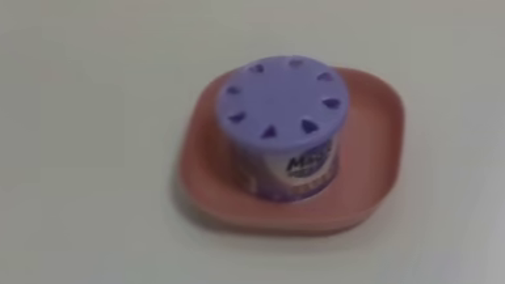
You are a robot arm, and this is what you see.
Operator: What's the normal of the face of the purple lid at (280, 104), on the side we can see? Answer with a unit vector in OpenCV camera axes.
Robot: [-0.07, -0.70, -0.71]
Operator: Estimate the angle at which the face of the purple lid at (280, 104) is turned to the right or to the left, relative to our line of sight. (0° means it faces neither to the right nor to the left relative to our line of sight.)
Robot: 3° to the left
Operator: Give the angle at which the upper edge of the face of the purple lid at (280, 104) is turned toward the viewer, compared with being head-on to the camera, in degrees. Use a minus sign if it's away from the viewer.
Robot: -47
